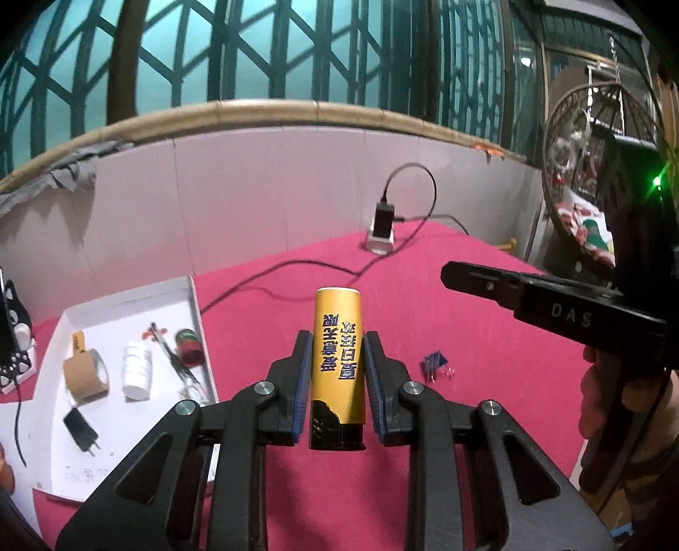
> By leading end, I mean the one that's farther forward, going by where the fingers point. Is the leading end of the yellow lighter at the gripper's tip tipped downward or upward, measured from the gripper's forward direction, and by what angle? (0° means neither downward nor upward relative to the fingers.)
upward by 44 degrees
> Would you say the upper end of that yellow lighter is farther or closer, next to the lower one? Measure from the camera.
farther
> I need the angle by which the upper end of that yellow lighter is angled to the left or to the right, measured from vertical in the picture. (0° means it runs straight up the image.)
to the right by 1 degree
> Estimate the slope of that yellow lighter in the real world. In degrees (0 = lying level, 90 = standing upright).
27 degrees
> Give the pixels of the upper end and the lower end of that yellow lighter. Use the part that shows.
(338,287) and (335,451)
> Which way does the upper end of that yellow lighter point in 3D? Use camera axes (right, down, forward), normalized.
x=0.01, y=-0.86, z=0.51
